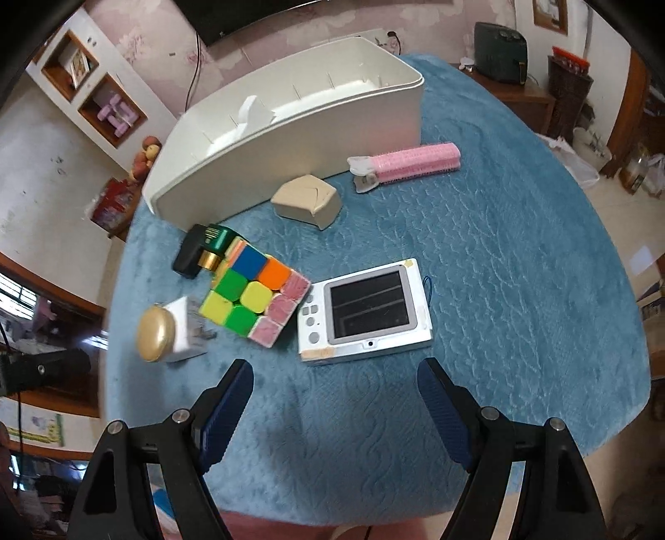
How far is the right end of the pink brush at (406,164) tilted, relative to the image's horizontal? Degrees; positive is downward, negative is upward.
-11
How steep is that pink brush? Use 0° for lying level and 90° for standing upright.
2 degrees.
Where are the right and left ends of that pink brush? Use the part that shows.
(460,155) and (352,176)
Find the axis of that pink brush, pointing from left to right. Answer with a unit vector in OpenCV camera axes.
(0.95, -0.25, -0.17)
